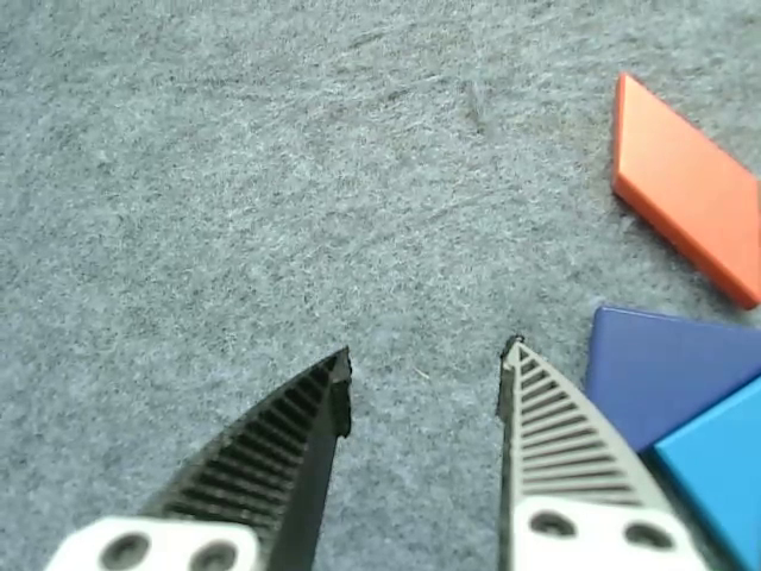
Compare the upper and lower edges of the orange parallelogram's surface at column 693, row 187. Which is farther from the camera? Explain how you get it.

Normal (right, down, forward): x=-0.19, y=-0.27, z=-0.94
Result: Upper

